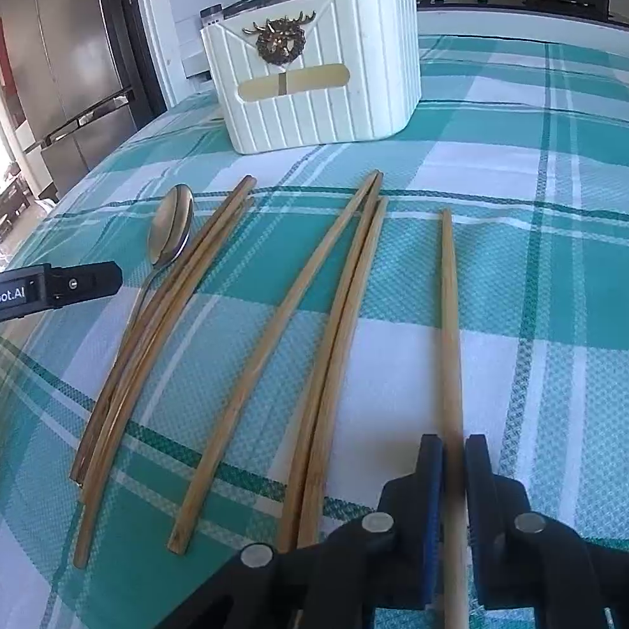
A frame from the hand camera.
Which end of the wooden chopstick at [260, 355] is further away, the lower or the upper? Upper
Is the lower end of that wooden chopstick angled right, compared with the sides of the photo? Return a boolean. False
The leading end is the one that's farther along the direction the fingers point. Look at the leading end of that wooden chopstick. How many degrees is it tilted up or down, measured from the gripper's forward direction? Up by 39°
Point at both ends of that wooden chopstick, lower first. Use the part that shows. [175, 553] and [378, 170]
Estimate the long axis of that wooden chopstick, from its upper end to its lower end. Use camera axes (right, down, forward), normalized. [-0.41, 0.75, -0.52]
